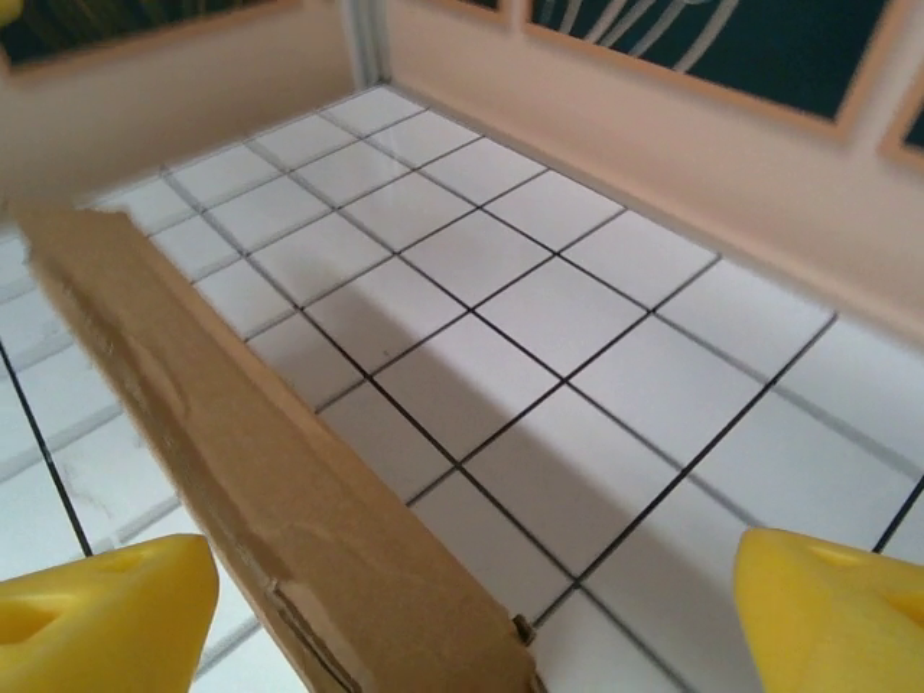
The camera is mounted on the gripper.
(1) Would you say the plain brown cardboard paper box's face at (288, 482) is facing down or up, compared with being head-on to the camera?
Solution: up
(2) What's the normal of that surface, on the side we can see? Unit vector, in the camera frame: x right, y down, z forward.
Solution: x=0.25, y=-0.84, z=-0.49
